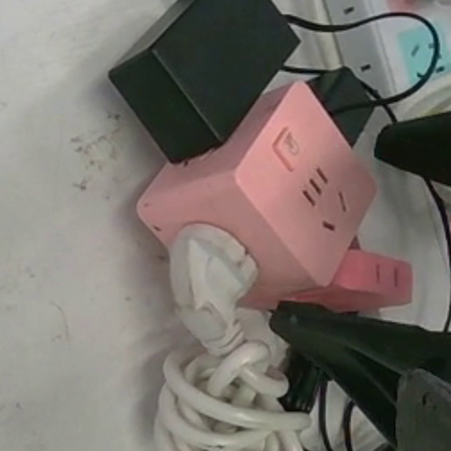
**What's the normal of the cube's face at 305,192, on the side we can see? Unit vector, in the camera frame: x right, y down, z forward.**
x=0.64, y=-0.16, z=-0.75

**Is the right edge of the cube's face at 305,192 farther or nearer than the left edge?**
Farther

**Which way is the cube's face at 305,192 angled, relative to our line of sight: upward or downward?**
Up

